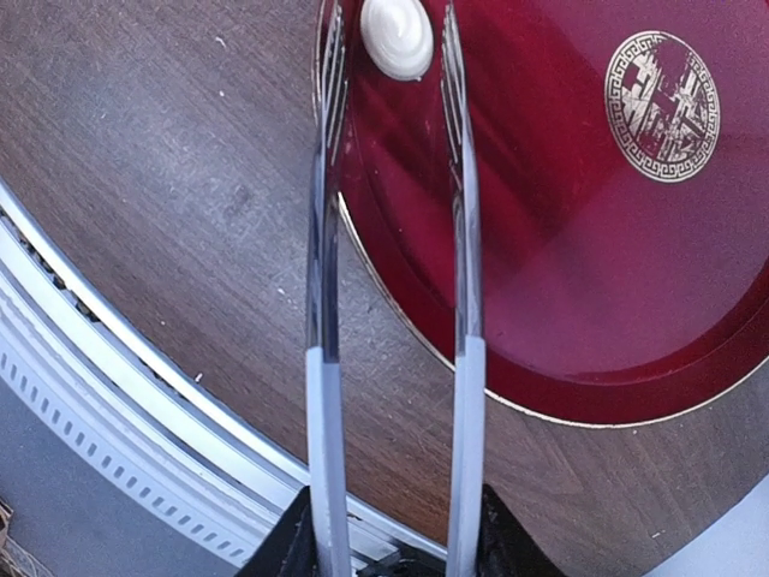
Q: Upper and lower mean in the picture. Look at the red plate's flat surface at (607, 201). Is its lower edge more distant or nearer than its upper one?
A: more distant
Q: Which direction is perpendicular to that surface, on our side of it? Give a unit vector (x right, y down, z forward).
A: (-0.02, 0.34, -0.94)
